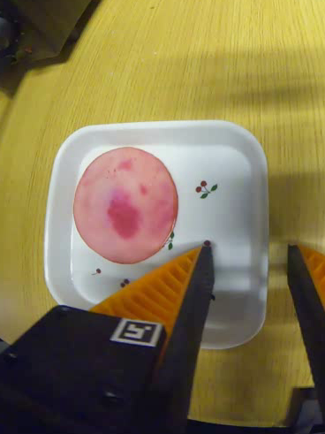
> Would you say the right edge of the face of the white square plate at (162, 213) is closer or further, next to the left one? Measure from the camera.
Closer
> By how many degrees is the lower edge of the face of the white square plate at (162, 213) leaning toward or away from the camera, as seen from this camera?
4° toward the camera
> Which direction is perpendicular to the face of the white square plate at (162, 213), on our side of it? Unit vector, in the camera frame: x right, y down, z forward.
(-0.38, -0.06, -0.92)
